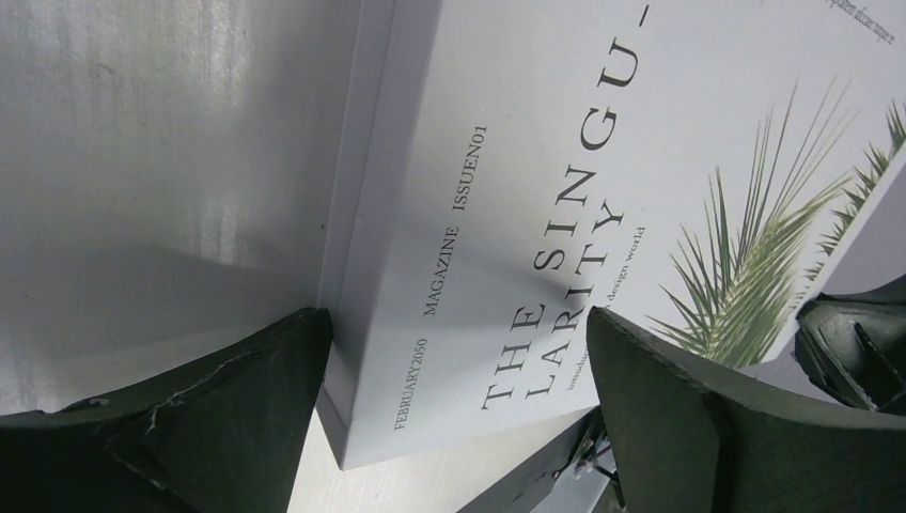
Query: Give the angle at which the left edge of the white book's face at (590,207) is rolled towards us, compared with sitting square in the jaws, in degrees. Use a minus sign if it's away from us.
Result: 29
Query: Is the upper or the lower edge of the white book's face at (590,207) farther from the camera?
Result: Lower
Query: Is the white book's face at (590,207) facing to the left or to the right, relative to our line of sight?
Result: Right
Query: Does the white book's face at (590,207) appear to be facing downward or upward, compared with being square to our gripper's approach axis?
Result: Up
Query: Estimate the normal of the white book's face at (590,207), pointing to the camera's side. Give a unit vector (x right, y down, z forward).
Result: (0.47, 0.44, -0.76)
